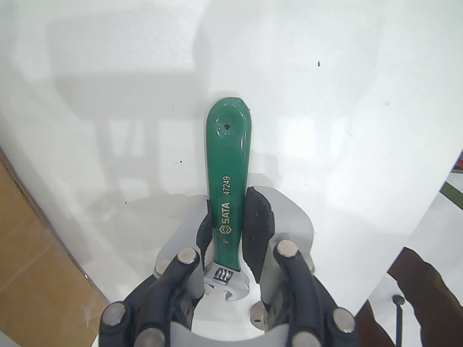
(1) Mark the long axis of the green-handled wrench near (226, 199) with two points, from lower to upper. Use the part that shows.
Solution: (224, 300) and (228, 97)
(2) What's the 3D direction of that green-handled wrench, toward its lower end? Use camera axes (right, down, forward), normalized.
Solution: (-0.03, 0.91, 0.41)
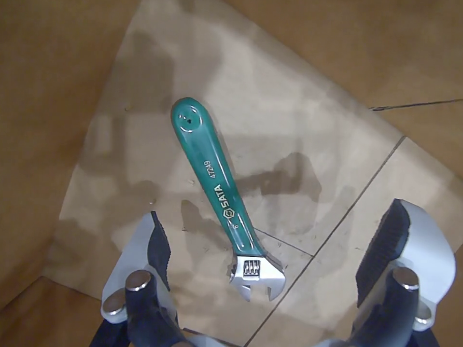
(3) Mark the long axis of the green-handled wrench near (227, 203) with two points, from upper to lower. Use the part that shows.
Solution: (183, 98) and (268, 301)
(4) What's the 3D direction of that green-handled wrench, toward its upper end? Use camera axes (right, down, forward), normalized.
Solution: (-0.35, -0.91, -0.22)
